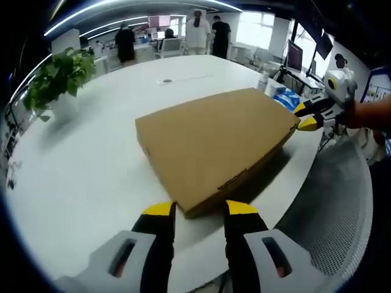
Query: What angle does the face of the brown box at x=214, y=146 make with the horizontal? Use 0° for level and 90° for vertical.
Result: 2°
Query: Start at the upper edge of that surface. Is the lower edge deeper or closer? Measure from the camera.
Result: Closer
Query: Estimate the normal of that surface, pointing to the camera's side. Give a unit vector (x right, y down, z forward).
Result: [0.05, -0.62, -0.78]
